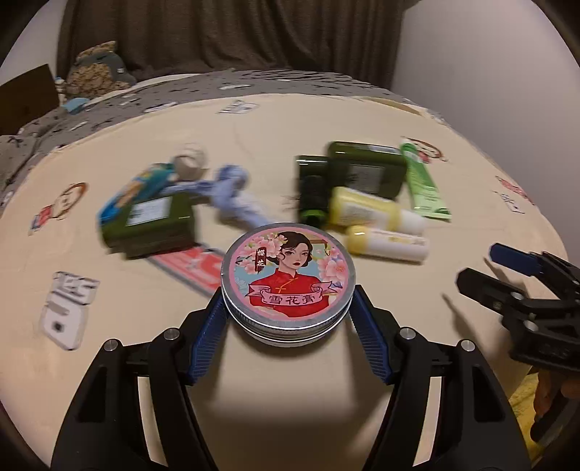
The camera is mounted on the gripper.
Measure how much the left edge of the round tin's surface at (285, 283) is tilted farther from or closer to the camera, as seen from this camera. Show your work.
Normal (right, down, forward): [0.05, -0.71, -0.71]
Result: 2 deg closer to the camera

